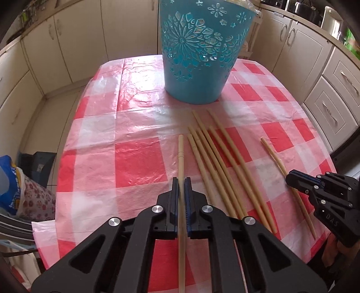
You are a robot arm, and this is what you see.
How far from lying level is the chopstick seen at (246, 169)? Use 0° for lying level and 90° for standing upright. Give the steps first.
Ends: upper (208, 108); lower (274, 233)
Axis, lower to upper (right, down, forward): [-0.34, -0.81, 0.48]
Up: [0.10, -0.53, -0.84]
Result: 1 deg
